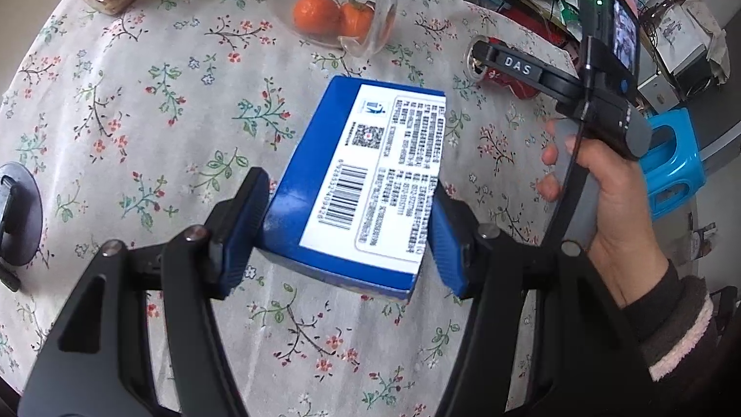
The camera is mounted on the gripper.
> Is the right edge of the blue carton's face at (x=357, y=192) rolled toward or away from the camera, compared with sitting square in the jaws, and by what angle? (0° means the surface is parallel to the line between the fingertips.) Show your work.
Normal (right, down, forward): [0.01, -0.39, -0.92]
Line between the fingertips: [0.99, -0.02, 0.11]
Result: 5 degrees toward the camera
